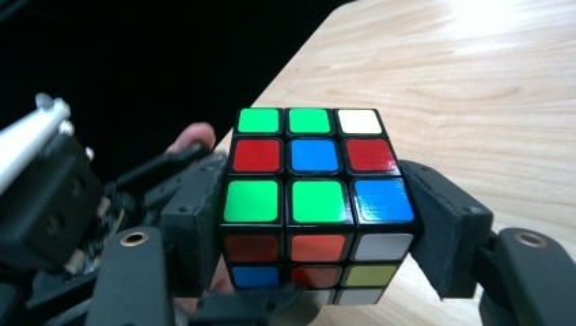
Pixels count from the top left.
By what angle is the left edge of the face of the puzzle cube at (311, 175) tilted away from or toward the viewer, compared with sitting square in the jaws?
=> Toward the viewer by 2°
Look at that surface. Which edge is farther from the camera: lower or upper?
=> The upper edge
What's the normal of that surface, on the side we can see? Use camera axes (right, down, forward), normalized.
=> x=0.04, y=-0.67, z=-0.74
